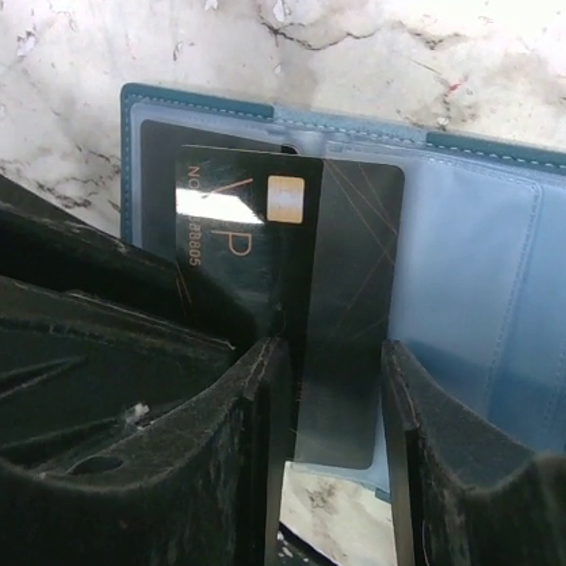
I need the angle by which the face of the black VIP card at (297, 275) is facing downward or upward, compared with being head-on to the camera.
18 deg down
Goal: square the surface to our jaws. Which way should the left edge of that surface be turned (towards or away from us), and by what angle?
Turn it 11 deg towards us
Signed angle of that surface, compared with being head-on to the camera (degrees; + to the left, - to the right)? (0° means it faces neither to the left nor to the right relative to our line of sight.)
18
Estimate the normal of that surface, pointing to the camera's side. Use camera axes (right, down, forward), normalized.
x=-0.32, y=0.30, z=-0.90
